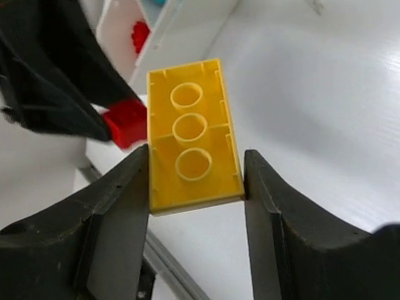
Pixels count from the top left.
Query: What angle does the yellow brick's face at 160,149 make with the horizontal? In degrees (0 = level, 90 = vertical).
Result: 51°.
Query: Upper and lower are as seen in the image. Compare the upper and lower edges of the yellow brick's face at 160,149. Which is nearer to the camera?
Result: Lower.
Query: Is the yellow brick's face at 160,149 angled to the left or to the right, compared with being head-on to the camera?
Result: Left.
